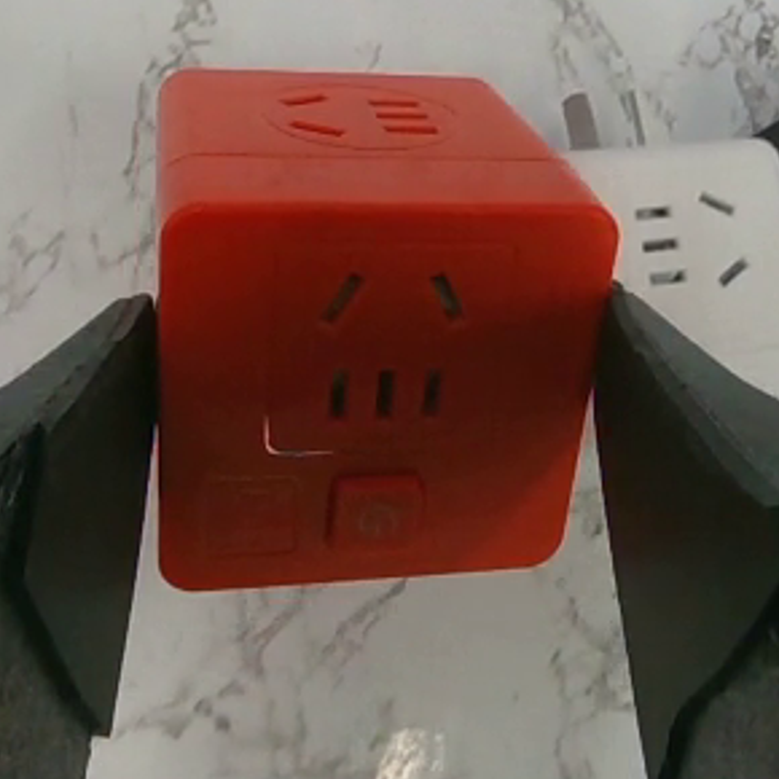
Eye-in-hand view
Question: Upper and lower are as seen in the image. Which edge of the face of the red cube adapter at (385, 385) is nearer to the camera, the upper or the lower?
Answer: The upper edge

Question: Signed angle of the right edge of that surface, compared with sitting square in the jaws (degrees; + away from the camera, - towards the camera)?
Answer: 11

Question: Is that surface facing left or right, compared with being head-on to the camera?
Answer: Right

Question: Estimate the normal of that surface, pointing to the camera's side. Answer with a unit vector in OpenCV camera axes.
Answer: (0.19, 0.52, -0.83)

